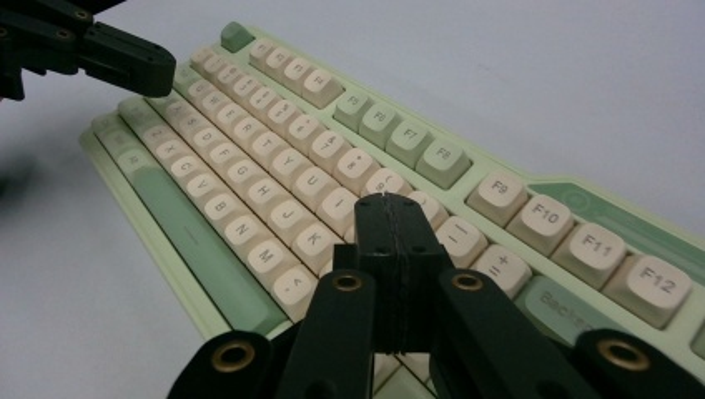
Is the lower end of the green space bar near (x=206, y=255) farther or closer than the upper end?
closer
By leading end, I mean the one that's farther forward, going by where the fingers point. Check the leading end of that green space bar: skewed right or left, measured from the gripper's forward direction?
left
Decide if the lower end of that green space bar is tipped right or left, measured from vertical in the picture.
right
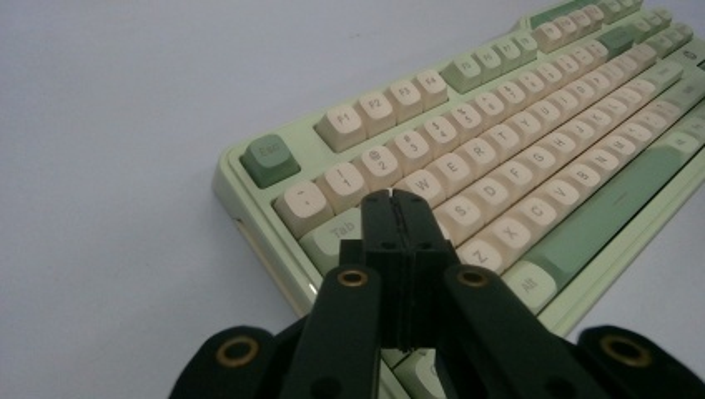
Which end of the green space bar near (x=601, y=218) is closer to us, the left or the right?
left
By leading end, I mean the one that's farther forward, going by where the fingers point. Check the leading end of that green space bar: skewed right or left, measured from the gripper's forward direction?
right
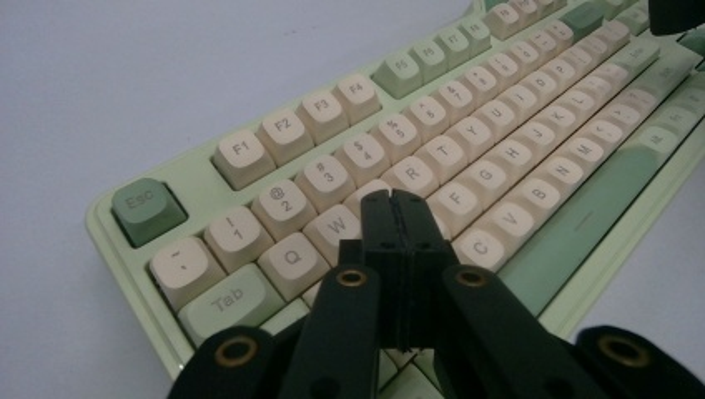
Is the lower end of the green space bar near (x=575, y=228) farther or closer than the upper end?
closer
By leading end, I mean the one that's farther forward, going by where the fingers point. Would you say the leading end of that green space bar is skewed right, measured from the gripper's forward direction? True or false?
true
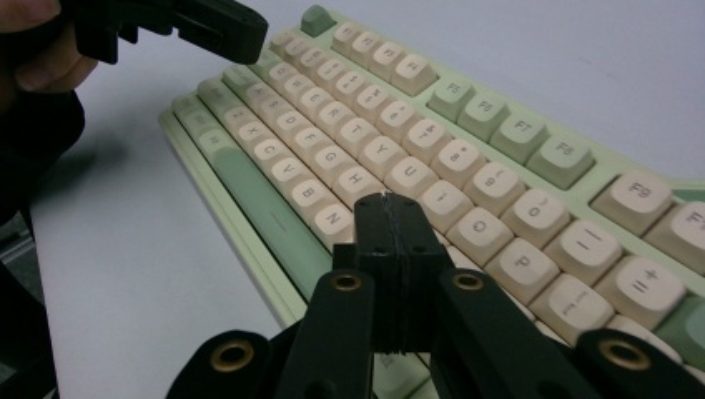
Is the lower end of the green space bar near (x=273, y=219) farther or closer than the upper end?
closer
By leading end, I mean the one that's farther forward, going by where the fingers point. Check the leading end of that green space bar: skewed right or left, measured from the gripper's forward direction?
left
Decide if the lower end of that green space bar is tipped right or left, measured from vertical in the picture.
right
